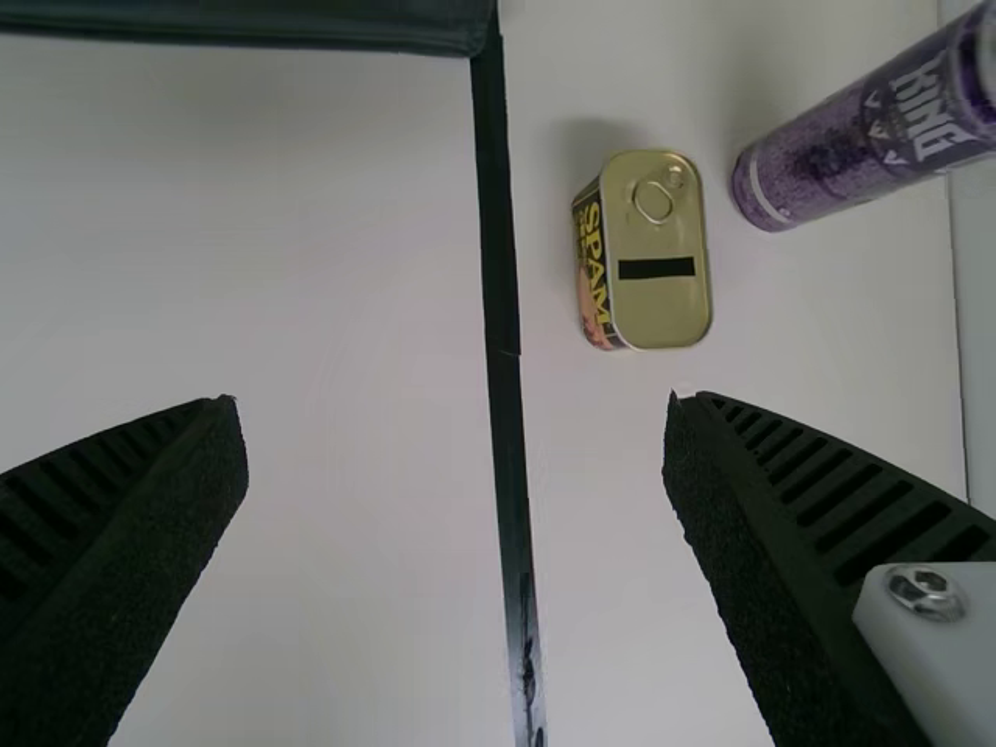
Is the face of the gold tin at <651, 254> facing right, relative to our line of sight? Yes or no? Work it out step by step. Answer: Normal (right, down, forward): [0.18, -0.02, -0.98]
Result: yes
